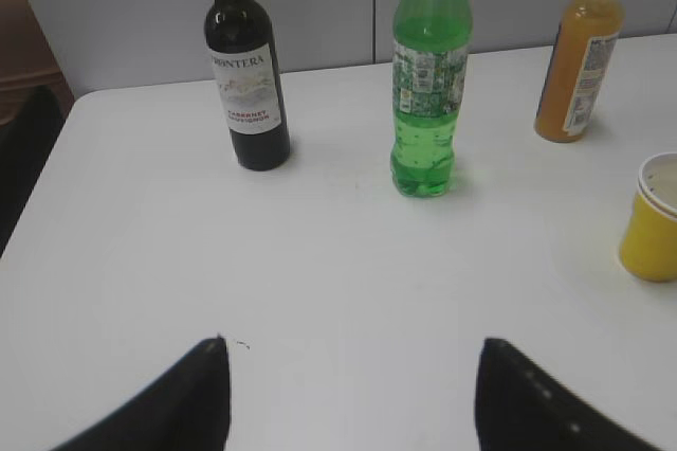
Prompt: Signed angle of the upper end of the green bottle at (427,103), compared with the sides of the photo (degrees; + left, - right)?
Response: -5

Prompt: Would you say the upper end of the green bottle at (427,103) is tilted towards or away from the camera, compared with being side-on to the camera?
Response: towards

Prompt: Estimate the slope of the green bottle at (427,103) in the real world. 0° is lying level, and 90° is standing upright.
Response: 85°

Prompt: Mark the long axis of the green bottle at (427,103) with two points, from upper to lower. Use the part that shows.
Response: (437,0) and (418,196)

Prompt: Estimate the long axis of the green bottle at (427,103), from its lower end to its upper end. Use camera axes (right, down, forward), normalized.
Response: (-0.06, -0.64, -0.77)

